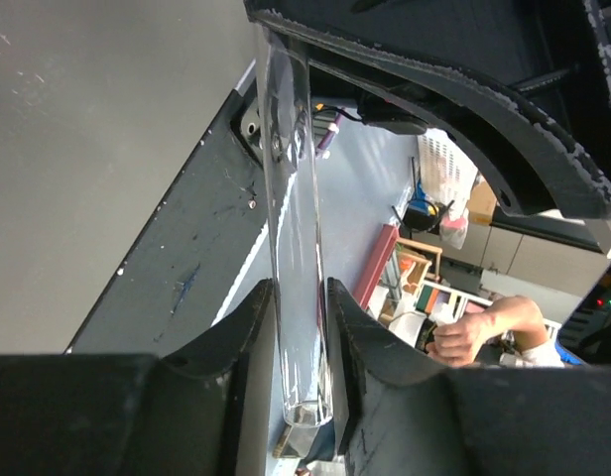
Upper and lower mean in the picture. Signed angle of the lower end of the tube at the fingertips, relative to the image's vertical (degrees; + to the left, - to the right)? -5
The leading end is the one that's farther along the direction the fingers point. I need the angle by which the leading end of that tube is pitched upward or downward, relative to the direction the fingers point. 41 deg up.
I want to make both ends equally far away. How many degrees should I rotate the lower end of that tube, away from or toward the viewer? 0 deg.
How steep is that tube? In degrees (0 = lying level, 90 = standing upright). 19 deg.
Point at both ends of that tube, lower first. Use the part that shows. x=310, y=427 and x=276, y=25
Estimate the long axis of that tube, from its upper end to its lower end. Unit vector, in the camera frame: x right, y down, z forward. [0.08, 1.00, 0.02]
